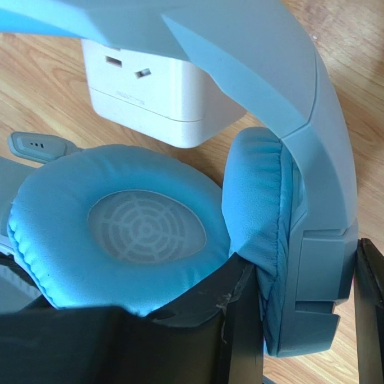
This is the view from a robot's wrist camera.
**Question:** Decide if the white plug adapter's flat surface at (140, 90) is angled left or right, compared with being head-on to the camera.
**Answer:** Left.

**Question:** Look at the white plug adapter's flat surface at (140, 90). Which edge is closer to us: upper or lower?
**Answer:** The upper edge.

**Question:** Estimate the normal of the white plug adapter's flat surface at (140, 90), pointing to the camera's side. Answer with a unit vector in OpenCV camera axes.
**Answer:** [-0.60, 0.48, -0.64]

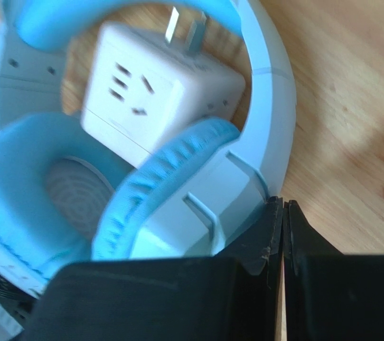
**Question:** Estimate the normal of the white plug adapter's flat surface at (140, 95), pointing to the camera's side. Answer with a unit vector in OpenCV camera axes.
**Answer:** [-0.53, 0.23, -0.82]

